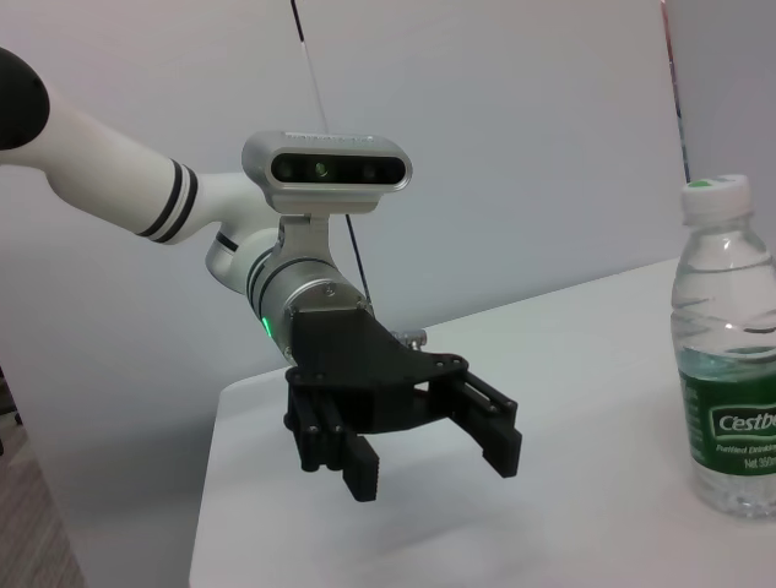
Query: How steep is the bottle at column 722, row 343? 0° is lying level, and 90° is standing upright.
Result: 80°
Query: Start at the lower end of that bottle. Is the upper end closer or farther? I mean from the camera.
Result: closer
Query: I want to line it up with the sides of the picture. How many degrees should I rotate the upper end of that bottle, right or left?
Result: turn it 2° right
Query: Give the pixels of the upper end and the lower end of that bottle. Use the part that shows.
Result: column 716, row 176 and column 729, row 516
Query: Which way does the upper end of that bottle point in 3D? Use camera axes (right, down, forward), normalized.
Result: [-0.10, -0.98, -0.14]
